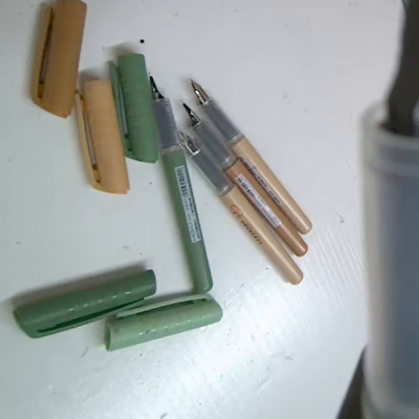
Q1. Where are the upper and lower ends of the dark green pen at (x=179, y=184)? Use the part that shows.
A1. (x=154, y=76) and (x=205, y=292)

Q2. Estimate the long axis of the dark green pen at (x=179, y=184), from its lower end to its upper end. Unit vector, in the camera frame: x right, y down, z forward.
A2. (-0.26, -0.96, -0.12)

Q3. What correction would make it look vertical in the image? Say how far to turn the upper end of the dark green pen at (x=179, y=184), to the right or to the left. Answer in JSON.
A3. {"turn": "right", "degrees": 13}

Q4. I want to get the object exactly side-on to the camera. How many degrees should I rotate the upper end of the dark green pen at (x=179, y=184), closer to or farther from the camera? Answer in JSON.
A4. {"turn": "farther", "degrees": 4}

